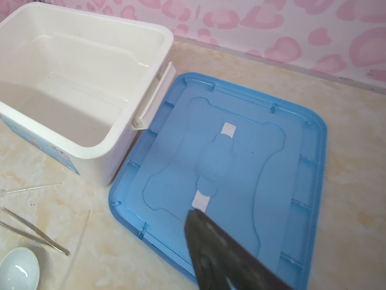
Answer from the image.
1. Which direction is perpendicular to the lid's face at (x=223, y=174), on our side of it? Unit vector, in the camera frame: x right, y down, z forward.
(0.21, -0.49, -0.85)
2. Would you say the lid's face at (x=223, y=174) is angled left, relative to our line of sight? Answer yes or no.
no
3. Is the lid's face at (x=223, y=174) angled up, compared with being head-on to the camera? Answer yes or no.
yes
